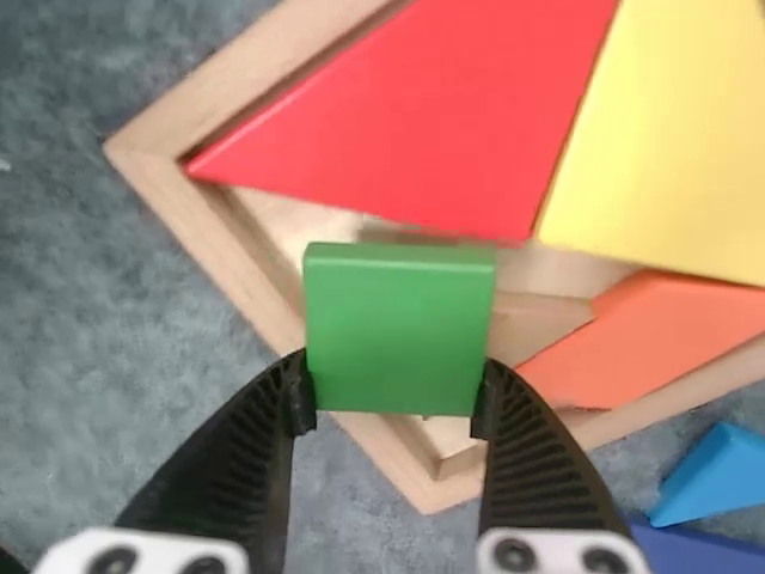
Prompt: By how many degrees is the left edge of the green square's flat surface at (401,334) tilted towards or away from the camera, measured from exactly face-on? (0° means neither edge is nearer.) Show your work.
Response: Normal (right, down, forward): [-0.06, 0.49, -0.87]
Result: away from the camera by 2 deg

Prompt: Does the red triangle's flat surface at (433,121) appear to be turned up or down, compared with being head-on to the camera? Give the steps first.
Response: Normal (right, down, forward): [-0.05, 0.48, -0.88]
Result: down

